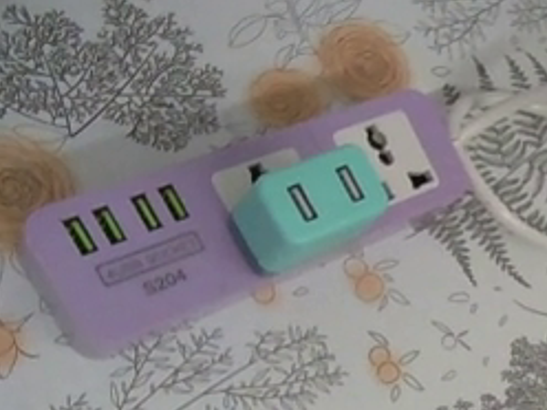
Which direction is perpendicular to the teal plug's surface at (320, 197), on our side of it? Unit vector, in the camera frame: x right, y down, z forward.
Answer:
[0.24, -0.29, -0.93]
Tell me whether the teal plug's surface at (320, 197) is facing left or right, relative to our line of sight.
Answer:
Right
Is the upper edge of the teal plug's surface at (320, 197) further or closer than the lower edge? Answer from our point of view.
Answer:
Further
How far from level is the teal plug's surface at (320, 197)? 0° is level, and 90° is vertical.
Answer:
0 deg
